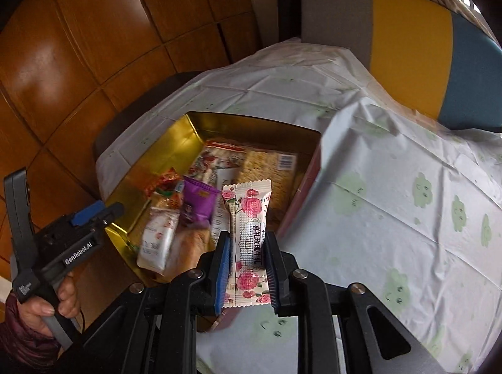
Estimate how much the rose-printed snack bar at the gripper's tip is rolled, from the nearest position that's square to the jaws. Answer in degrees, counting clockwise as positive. 0
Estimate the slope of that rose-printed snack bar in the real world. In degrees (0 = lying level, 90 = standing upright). 17°
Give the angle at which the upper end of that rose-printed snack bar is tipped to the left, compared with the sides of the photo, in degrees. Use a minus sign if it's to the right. 0
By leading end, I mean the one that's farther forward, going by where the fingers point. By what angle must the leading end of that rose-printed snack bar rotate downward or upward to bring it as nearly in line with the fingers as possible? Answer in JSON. {"turn": "down", "degrees": 57}
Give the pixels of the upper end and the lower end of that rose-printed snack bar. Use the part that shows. x=247, y=179 and x=248, y=307
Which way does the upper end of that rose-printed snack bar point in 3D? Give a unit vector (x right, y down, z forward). x=-0.01, y=-0.95, z=0.31
